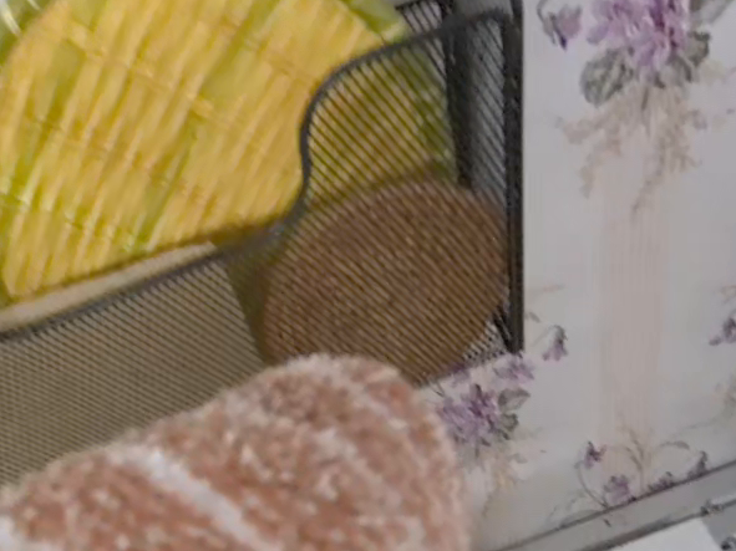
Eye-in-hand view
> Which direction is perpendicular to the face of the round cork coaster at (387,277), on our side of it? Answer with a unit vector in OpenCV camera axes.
[0.28, 0.59, -0.75]
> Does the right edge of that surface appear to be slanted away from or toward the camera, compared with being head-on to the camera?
Away from the camera.
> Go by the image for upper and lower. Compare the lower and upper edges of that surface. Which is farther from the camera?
The lower edge.
